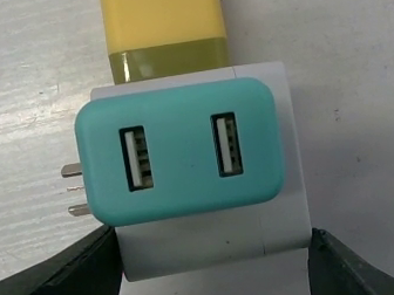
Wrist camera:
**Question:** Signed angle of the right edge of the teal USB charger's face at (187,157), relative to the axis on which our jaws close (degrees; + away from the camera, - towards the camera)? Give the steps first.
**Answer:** Normal (right, down, forward): [0.03, -0.03, -1.00]
Line between the fingertips: [1.00, 0.01, -0.09]
Result: 7

